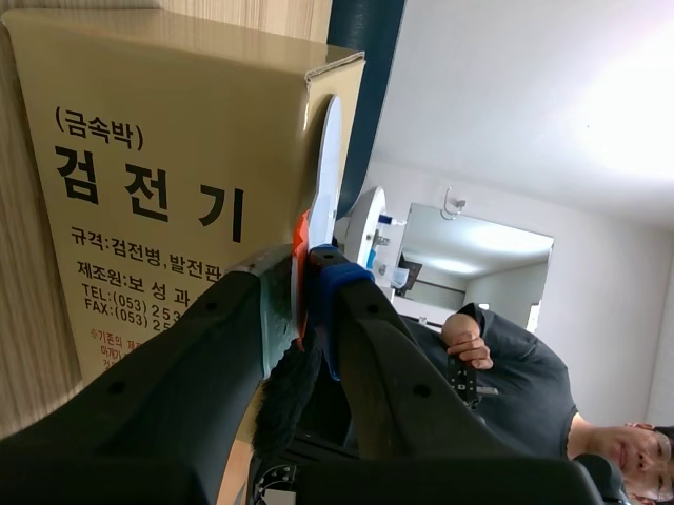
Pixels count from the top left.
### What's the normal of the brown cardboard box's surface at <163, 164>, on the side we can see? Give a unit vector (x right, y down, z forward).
[-0.25, 0.47, -0.85]

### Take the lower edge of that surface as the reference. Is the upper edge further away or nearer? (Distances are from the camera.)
nearer

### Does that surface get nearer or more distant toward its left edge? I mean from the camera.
more distant

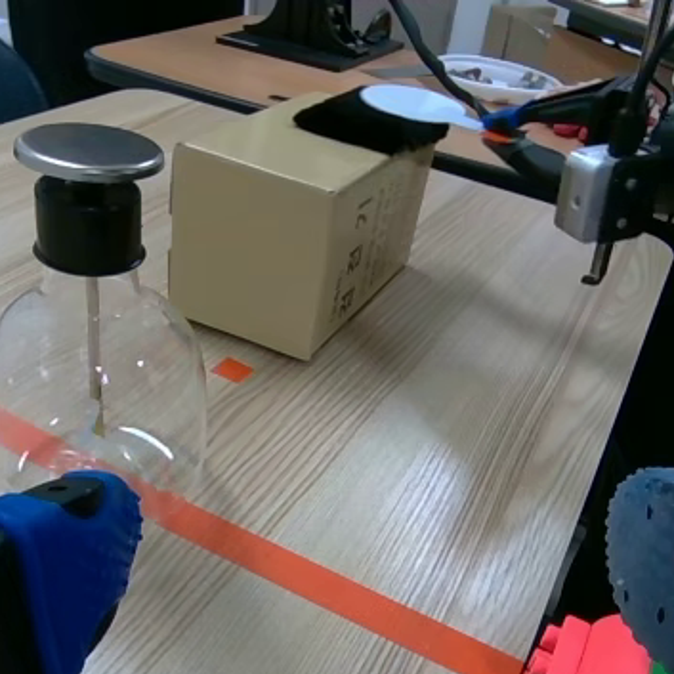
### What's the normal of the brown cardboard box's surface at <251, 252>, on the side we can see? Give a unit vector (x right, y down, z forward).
[-0.40, 0.41, -0.82]

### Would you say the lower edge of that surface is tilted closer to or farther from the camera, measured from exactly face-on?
farther from the camera

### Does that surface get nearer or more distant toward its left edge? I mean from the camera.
more distant

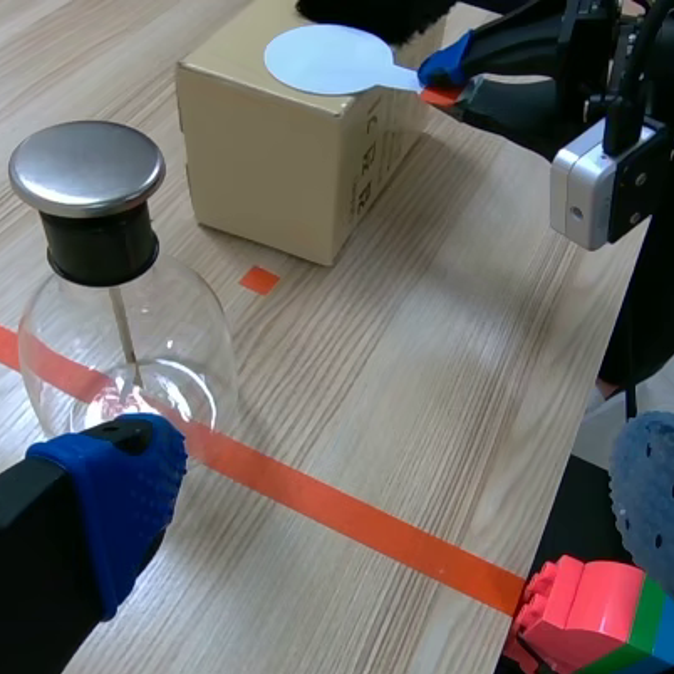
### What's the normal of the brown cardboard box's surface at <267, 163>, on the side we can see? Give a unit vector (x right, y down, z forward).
[-0.41, 0.67, -0.61]

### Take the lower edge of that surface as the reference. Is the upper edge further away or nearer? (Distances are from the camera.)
nearer

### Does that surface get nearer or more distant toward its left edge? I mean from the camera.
more distant

